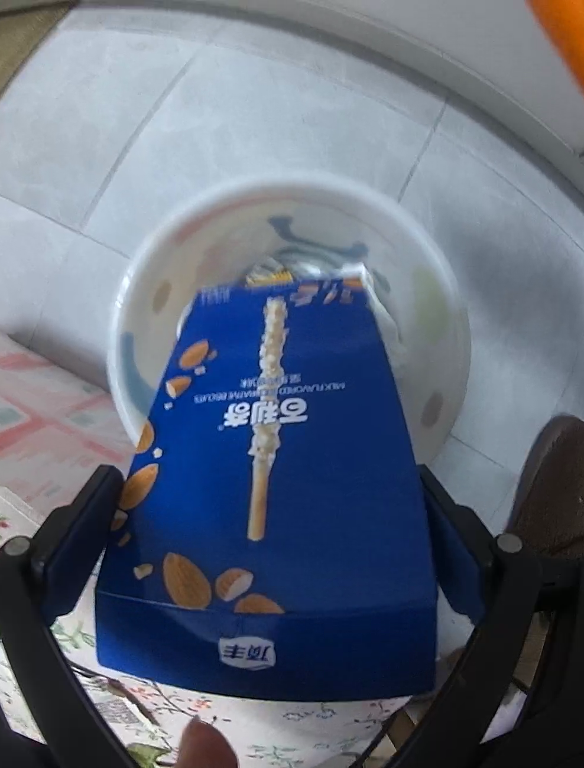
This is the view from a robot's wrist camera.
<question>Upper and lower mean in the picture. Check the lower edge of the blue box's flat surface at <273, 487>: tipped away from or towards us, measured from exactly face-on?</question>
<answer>towards us</answer>
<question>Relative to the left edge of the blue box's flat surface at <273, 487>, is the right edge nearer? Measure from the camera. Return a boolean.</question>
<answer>true</answer>
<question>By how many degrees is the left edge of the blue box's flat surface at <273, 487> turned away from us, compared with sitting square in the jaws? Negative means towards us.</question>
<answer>10</answer>
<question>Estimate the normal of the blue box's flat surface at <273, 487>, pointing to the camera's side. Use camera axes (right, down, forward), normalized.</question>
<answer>(-0.10, -0.73, -0.67)</answer>
